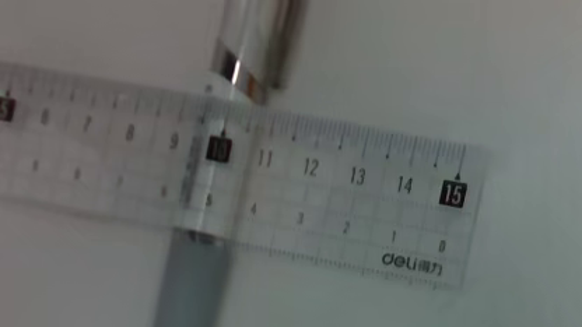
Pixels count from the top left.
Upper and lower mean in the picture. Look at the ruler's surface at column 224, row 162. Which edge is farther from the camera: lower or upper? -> Upper
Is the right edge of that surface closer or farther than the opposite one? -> Closer
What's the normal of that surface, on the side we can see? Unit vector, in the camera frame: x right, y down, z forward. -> [-0.35, -0.23, -0.91]
